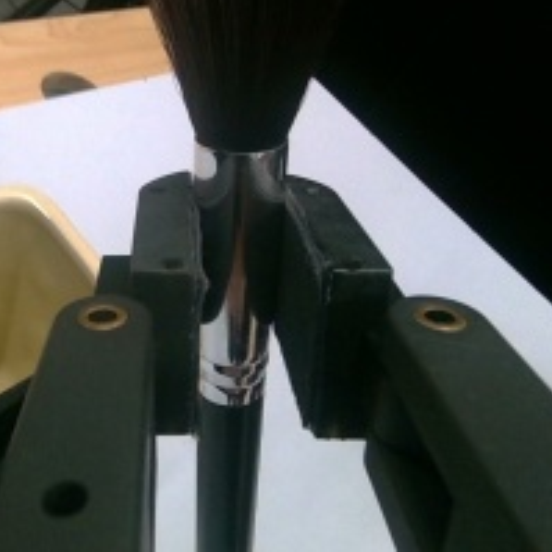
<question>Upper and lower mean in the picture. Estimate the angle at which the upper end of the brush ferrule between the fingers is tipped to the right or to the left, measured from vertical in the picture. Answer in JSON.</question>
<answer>{"direction": "right", "degrees": 3}</answer>
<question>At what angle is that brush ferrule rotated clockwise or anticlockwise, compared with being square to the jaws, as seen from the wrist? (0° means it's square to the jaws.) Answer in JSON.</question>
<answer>{"direction": "clockwise", "degrees": 1}</answer>
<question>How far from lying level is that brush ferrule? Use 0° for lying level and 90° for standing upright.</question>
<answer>52 degrees</answer>
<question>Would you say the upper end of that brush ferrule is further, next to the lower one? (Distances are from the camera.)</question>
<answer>no</answer>
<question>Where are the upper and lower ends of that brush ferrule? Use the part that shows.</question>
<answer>(244,144) and (231,404)</answer>
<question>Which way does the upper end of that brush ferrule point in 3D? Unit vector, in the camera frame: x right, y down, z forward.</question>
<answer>x=0.07, y=-0.92, z=-0.38</answer>
